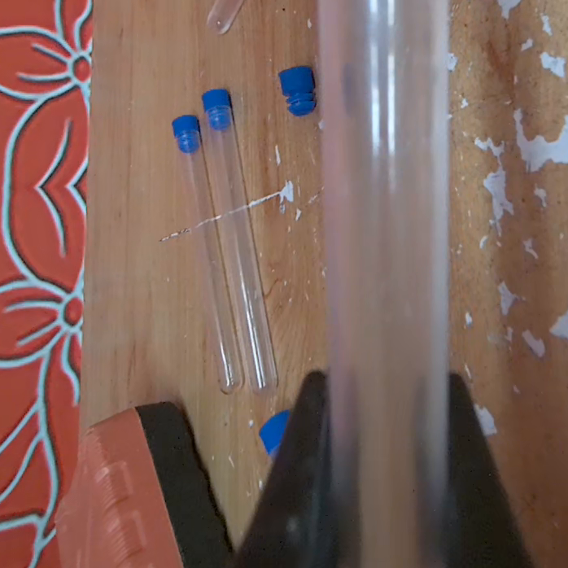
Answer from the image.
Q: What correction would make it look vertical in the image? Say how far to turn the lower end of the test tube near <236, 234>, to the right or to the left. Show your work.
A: Ends: lower <262, 391>; upper <213, 89>
Result: turn it 9° left
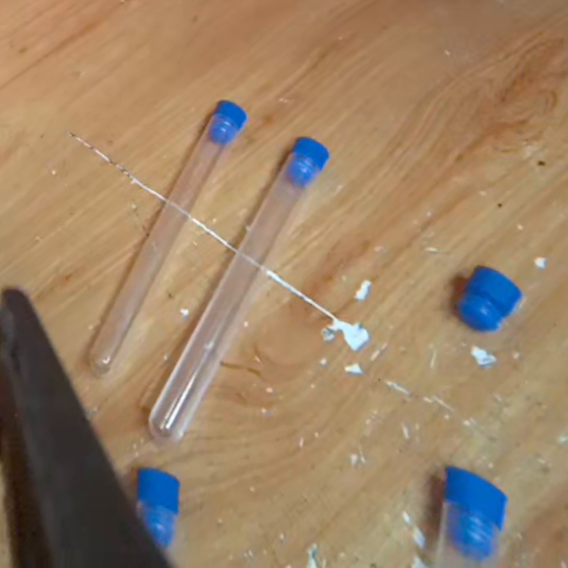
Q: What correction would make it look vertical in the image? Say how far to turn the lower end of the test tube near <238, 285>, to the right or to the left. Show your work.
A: Ends: lower <159, 440>; upper <312, 138>
Result: turn it 27° right
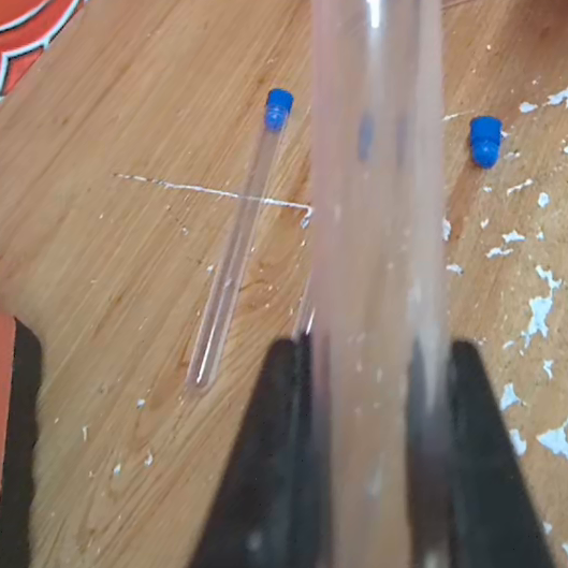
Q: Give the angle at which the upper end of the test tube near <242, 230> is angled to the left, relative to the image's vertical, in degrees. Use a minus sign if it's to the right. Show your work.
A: Ends: upper <282, 89>; lower <195, 392>
Result: -16
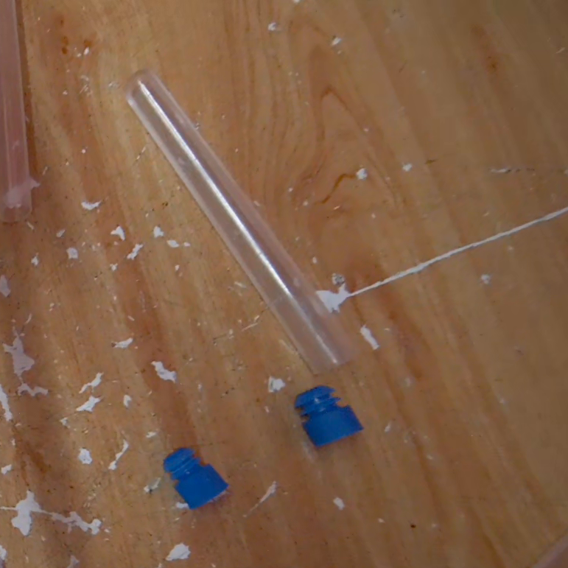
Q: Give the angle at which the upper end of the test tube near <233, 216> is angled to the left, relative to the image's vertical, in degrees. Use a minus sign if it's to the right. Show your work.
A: Ends: upper <133, 75>; lower <338, 366>
Result: 35
